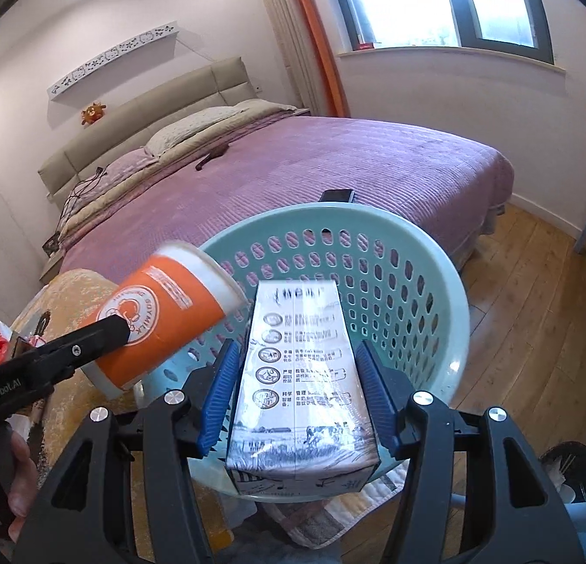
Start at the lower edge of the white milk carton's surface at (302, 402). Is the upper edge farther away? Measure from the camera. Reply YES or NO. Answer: YES
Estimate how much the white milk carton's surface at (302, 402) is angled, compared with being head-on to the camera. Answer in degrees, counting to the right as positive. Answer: 2
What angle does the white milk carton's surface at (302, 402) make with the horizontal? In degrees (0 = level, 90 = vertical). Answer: 21 degrees
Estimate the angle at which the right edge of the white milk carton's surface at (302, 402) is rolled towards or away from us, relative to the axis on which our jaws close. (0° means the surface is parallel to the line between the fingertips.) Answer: 1 degree away from us
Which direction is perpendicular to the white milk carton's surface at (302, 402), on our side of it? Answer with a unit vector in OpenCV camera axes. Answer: (0.01, -0.85, -0.52)
